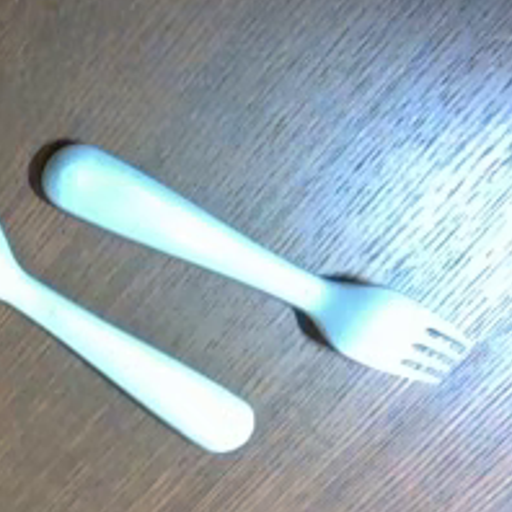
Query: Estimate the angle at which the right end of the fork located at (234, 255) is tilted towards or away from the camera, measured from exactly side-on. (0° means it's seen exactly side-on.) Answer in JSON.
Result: {"direction": "away", "degrees": 25}
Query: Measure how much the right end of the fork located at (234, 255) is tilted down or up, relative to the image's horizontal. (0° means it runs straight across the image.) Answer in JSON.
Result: {"direction": "down", "degrees": 27}
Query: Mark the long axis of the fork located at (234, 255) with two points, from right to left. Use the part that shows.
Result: (454, 366) and (48, 161)
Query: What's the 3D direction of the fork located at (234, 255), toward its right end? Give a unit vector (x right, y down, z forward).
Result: (0.78, 0.46, 0.43)
